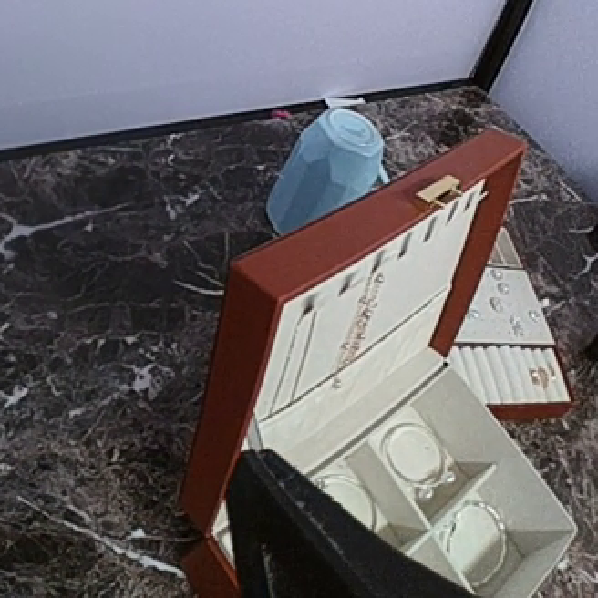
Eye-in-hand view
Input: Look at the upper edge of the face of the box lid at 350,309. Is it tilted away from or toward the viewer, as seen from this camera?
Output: toward
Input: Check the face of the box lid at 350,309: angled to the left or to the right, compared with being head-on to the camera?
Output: right
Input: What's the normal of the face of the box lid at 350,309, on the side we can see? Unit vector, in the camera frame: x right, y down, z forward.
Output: x=0.72, y=0.54, z=-0.44
